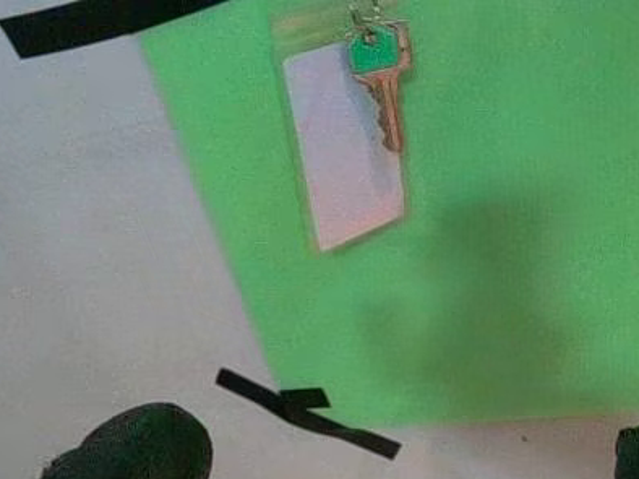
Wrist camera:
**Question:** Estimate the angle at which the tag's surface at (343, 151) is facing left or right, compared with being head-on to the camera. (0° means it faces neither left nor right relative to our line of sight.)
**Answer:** Right by 26 degrees.

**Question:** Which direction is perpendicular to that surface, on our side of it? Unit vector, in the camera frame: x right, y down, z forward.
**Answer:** (0.40, 0.21, -0.89)

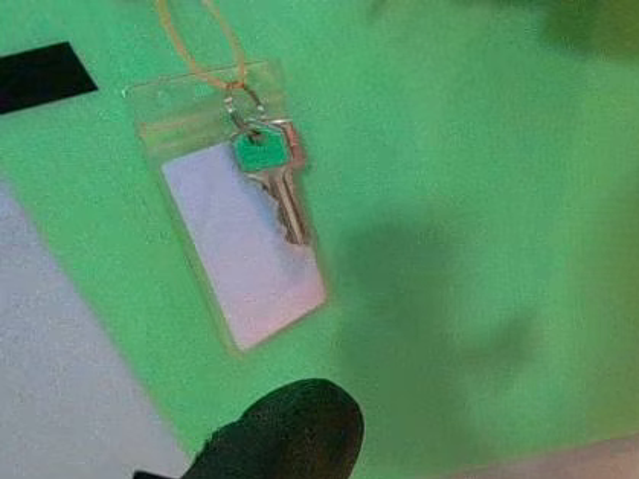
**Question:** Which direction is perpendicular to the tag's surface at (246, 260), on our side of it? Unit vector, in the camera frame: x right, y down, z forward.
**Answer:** (0.53, 0.17, -0.83)

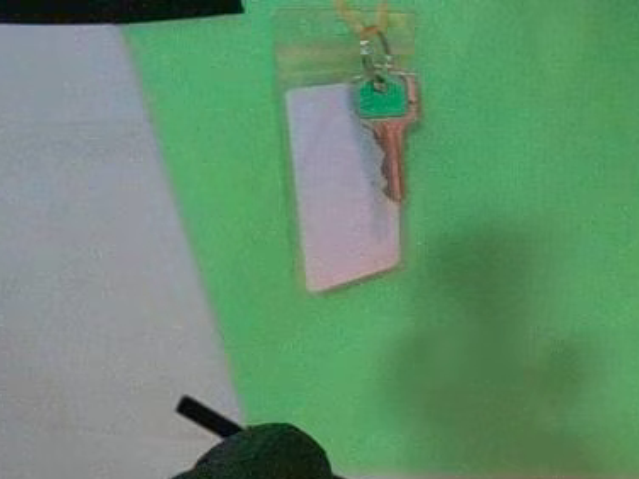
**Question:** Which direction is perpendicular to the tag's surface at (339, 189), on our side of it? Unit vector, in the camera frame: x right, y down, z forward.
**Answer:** (0.42, 0.22, -0.88)

